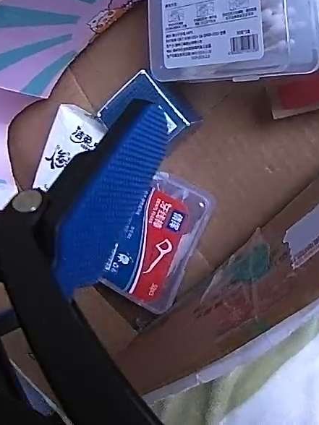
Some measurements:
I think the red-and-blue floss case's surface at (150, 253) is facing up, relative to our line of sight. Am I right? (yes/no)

no

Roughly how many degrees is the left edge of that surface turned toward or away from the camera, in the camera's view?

away by 21°

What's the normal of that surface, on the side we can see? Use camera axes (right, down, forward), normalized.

[-0.32, 0.22, -0.92]

